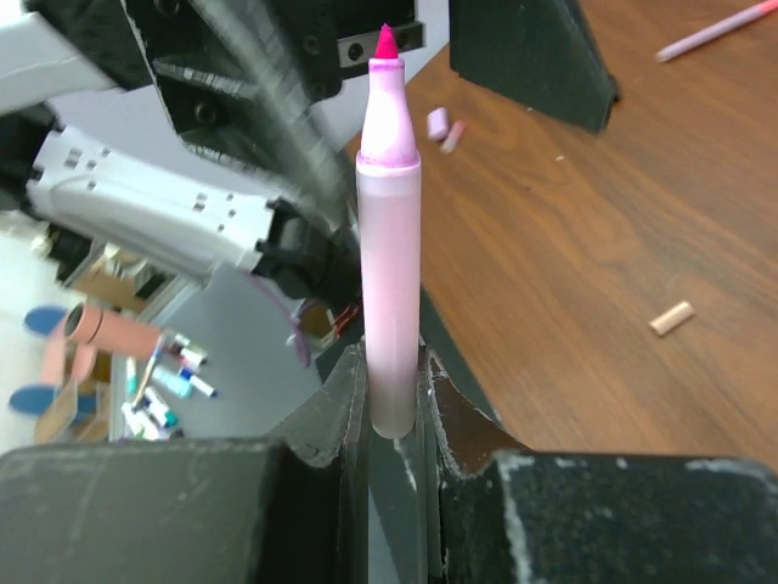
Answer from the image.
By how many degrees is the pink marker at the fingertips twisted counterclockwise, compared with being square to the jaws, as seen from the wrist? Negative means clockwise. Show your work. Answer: Ends: upper column 386, row 24; lower column 395, row 438
Axis, lower to upper (right, down, forward): [-0.02, -0.90, -0.44]
Fingers: [0.01, -0.76, 0.65]
Result: 1
